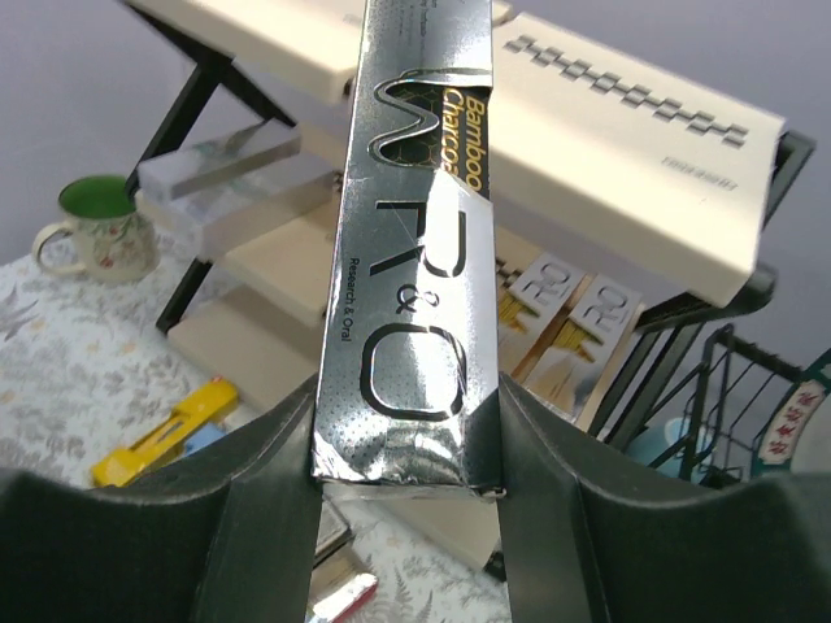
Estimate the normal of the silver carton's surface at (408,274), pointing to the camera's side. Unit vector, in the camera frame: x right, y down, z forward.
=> [0.10, -0.43, -0.90]
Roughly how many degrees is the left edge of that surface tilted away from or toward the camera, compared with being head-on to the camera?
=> toward by 6°
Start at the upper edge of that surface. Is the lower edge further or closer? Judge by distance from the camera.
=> closer
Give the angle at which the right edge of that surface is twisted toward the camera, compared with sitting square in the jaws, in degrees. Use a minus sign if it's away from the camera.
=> -6
